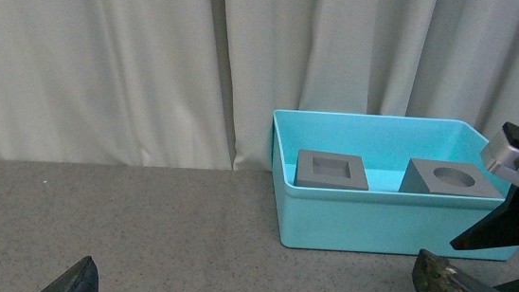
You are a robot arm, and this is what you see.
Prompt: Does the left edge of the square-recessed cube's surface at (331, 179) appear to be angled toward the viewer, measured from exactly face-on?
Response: Yep.

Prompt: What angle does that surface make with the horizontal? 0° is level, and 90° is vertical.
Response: 1°.

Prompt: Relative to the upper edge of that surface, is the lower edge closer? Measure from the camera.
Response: Yep.

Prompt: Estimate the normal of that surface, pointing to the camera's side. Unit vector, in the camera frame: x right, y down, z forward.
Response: x=0.10, y=-0.89, z=-0.44

